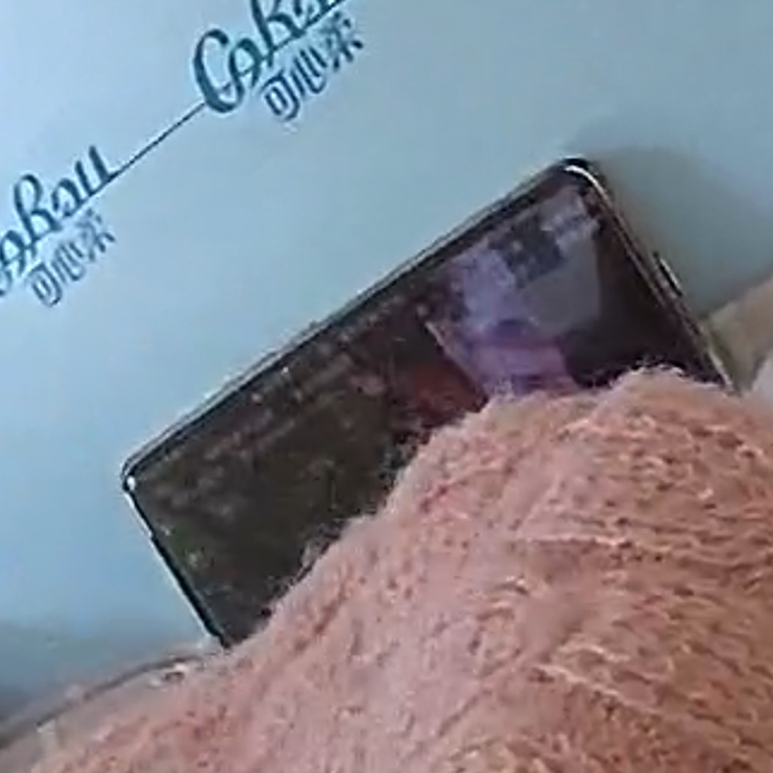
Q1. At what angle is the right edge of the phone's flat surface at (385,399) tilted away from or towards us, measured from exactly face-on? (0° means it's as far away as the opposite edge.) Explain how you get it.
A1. Normal (right, down, forward): (-0.39, 0.12, -0.91)
Result: 23 degrees towards us

